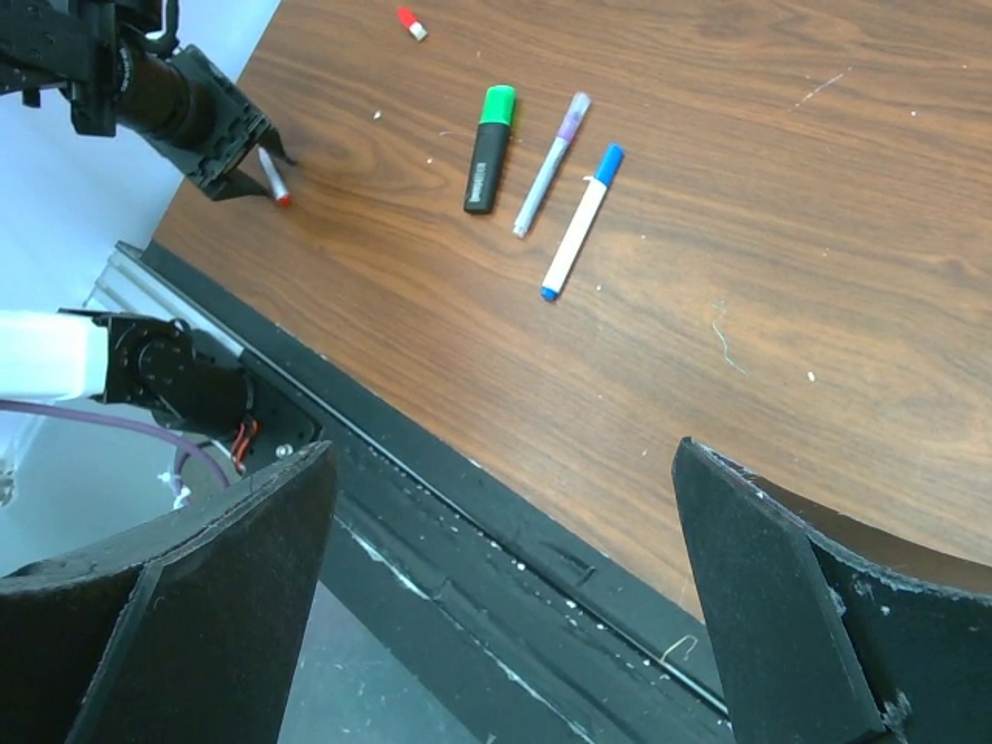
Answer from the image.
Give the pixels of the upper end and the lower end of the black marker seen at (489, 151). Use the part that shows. (500, 84) and (478, 214)
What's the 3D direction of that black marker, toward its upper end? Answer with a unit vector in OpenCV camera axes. x=0.16, y=-0.98, z=0.09
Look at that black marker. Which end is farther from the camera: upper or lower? Upper.
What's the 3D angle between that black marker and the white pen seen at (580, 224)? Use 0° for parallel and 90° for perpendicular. 17 degrees.
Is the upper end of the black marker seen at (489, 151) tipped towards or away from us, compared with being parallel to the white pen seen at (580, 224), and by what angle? 7 degrees away.
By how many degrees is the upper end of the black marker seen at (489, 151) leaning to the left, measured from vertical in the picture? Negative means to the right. -10
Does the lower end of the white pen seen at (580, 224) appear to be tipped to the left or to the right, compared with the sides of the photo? Left.
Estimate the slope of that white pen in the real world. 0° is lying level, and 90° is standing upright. 1 degree.
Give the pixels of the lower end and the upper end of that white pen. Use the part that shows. (545, 299) and (618, 145)
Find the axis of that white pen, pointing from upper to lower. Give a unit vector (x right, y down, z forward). x=-0.42, y=0.91, z=0.00
